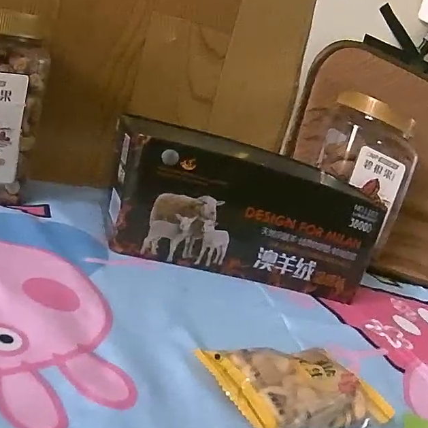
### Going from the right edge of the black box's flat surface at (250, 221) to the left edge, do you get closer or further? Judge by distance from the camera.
closer

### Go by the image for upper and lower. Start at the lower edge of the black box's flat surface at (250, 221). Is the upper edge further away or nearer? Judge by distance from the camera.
nearer

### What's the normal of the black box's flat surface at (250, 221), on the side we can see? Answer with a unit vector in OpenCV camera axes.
(0.26, 0.29, -0.92)

